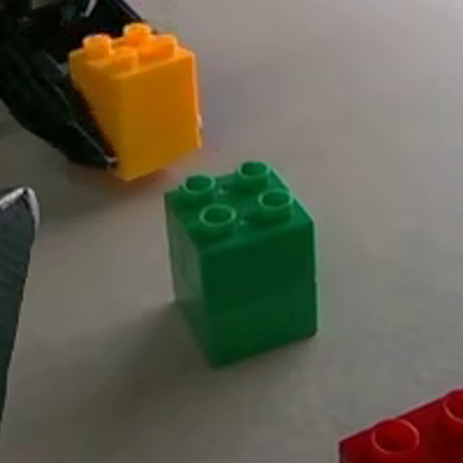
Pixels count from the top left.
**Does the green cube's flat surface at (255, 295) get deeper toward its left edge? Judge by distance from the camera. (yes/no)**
no

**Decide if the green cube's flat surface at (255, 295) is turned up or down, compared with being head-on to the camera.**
down

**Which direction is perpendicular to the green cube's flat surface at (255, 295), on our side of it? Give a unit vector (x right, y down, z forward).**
[0.31, 0.47, -0.83]

